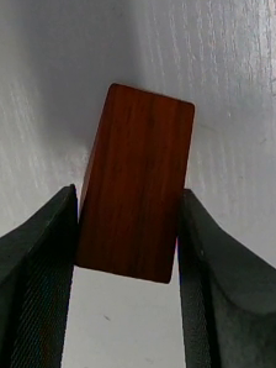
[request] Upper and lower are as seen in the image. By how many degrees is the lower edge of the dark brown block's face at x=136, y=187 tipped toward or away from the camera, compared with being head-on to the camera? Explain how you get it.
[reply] Normal (right, down, forward): [0.15, -0.20, -0.97]
Result: Toward the camera by 11 deg.
